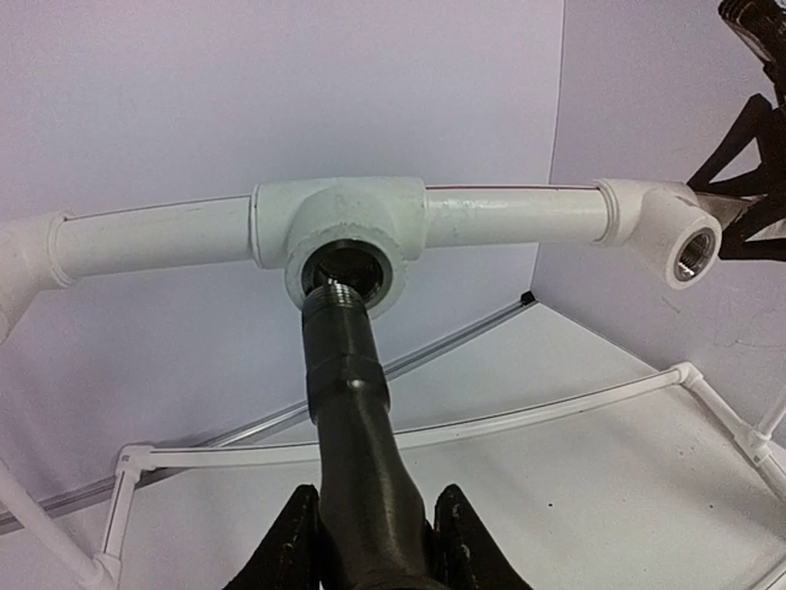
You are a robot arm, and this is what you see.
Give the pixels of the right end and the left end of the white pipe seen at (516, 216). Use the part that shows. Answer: (608, 215) and (425, 219)
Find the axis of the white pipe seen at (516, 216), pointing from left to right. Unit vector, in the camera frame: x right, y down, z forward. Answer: x=0.98, y=-0.09, z=0.18
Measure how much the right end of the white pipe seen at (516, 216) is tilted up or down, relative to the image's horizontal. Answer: Up by 1°
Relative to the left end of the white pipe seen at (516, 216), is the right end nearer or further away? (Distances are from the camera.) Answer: Further away
